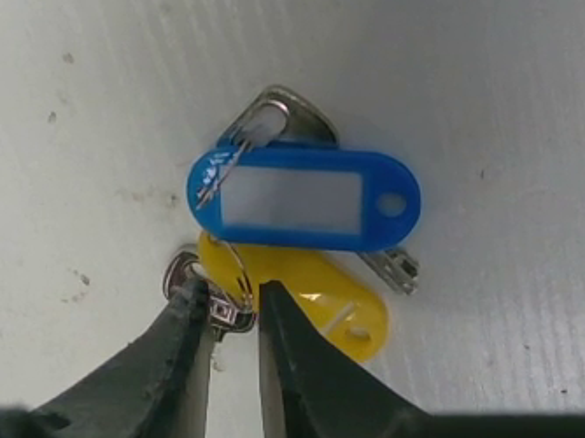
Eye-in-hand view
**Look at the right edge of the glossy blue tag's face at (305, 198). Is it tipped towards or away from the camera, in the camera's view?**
towards

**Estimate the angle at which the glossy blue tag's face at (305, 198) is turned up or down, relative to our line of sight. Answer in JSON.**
{"direction": "down", "degrees": 25}

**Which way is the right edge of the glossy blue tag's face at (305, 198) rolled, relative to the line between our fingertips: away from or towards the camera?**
towards

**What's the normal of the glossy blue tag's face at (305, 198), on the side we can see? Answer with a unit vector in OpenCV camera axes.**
x=-0.21, y=0.44, z=-0.87

